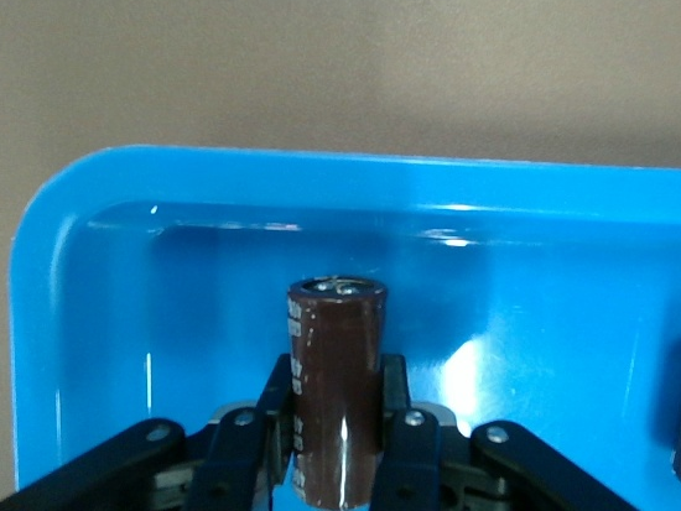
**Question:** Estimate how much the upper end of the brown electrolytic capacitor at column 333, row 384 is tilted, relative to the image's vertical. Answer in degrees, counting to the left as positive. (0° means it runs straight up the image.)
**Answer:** -1

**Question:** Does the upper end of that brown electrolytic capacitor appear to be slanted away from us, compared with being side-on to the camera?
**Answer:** no

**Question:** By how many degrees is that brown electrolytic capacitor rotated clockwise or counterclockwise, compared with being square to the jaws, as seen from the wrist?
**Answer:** 3° clockwise

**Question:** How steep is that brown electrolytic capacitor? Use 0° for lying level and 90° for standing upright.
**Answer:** 2°

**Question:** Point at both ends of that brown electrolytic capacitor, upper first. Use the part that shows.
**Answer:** column 335, row 276 and column 332, row 509

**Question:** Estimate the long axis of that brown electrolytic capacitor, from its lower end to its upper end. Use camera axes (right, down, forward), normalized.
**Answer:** [0.01, -0.98, -0.20]

